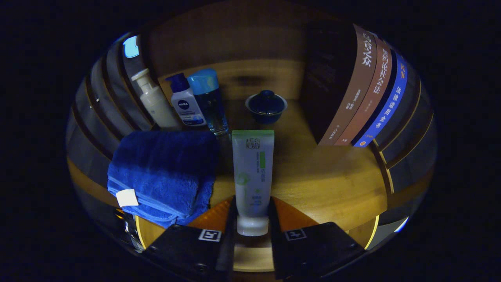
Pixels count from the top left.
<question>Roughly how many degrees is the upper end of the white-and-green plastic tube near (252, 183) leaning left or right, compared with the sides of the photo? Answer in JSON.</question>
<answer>{"direction": "left", "degrees": 1}</answer>
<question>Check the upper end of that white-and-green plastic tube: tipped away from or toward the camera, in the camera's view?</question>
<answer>Toward</answer>
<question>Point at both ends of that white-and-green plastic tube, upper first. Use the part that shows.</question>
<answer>(251, 129) and (253, 236)</answer>
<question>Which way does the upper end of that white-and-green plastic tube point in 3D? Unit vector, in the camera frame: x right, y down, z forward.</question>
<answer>(-0.01, -1.00, -0.08)</answer>
